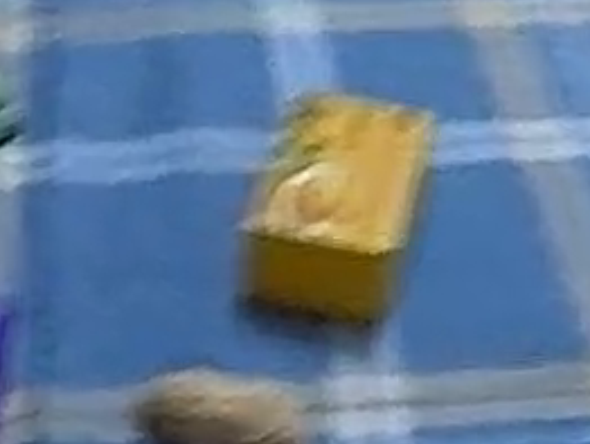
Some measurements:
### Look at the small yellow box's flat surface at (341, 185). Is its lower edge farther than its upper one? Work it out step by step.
Normal (right, down, forward): [0.04, -0.74, -0.68]
Result: No.

